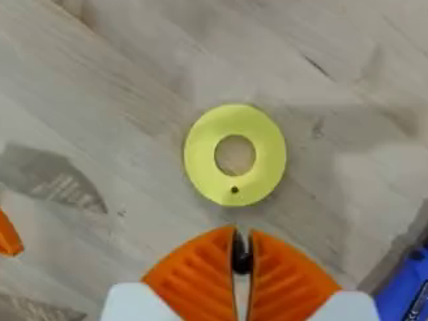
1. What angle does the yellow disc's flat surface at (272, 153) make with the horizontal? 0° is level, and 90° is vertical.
0 degrees
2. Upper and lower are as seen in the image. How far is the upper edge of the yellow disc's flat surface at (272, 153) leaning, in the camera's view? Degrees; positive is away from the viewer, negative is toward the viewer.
-4
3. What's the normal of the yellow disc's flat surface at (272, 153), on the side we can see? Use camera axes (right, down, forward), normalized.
[-0.04, 0.08, -1.00]
